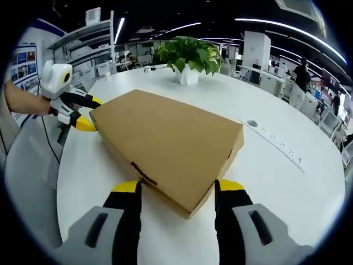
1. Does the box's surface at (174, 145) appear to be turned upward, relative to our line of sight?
Yes.
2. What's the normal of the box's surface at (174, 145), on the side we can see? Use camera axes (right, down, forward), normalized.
x=-0.03, y=-0.76, z=-0.64
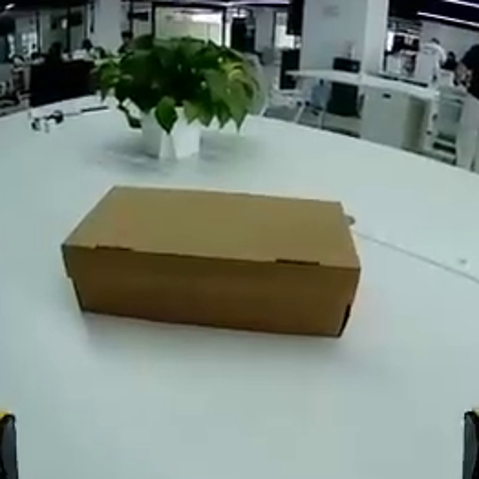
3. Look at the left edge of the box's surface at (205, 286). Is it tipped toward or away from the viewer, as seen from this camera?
Away from the viewer.
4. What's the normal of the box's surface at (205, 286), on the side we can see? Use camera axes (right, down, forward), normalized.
x=-0.10, y=0.53, z=-0.84
